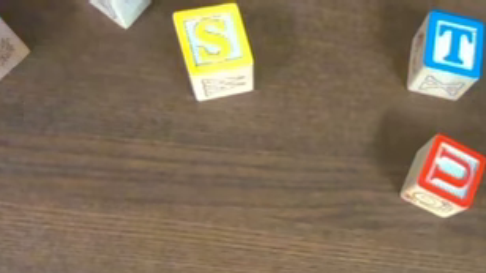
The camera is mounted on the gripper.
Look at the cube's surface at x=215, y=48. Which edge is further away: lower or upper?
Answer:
The upper edge.
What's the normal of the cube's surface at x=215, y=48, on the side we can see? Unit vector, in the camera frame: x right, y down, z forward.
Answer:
[-0.03, -0.27, -0.96]
